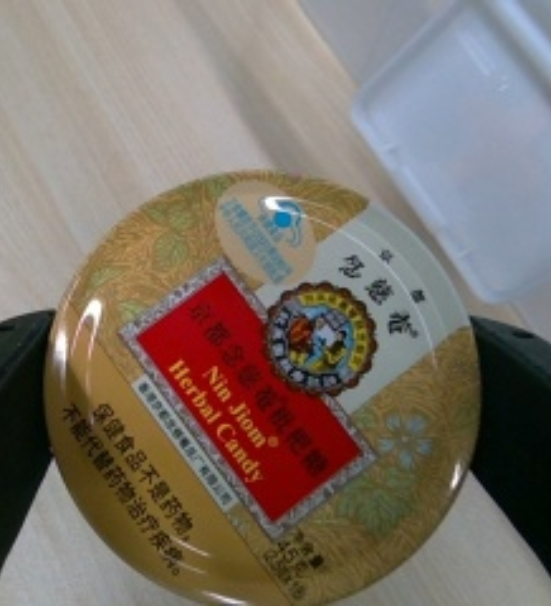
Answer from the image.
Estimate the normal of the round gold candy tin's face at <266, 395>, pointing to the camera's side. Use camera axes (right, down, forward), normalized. [0.13, -0.11, -0.99]
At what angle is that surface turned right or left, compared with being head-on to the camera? 6 degrees right.
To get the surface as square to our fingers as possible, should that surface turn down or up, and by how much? Turn it 24 degrees down.
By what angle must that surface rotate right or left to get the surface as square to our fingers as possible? Turn it 1 degree right.
